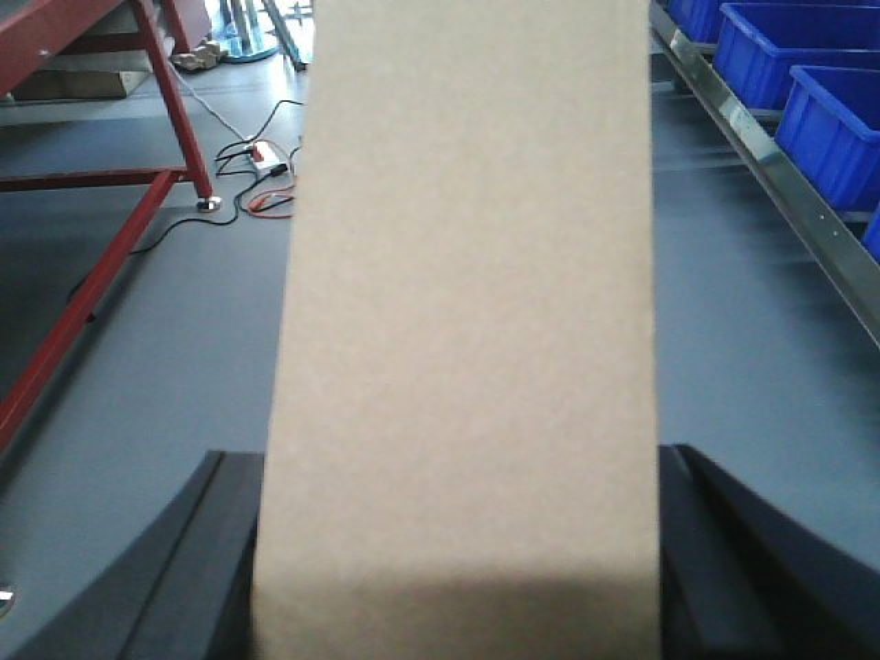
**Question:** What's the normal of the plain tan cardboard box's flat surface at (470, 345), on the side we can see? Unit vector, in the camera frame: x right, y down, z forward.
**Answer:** (-0.04, -0.19, -0.98)

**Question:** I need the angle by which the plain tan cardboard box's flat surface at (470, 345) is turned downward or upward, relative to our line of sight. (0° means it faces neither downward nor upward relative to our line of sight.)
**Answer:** upward by 9°

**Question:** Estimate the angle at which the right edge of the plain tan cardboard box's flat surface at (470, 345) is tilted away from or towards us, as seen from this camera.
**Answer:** 0°

